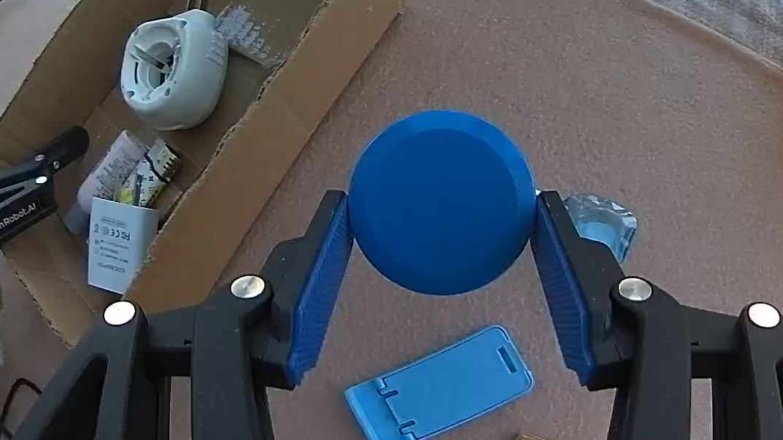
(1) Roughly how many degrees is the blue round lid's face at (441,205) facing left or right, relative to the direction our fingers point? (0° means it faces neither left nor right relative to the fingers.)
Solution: 0°
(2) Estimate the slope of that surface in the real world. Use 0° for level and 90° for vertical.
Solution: 19°
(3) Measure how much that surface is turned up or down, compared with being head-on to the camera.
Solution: down by 5°
